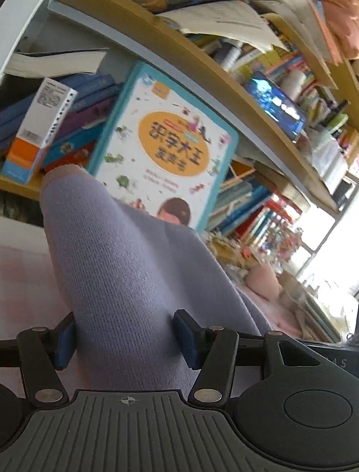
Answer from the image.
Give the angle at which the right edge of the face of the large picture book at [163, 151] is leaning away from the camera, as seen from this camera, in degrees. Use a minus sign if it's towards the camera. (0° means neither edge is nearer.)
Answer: 34
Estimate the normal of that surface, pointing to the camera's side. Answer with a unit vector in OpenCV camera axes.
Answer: (0.60, 0.29, -0.75)
